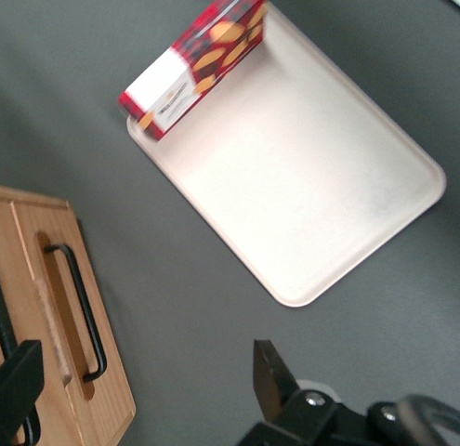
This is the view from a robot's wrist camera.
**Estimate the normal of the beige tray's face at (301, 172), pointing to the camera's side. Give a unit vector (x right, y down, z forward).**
x=-0.04, y=-0.01, z=-1.00

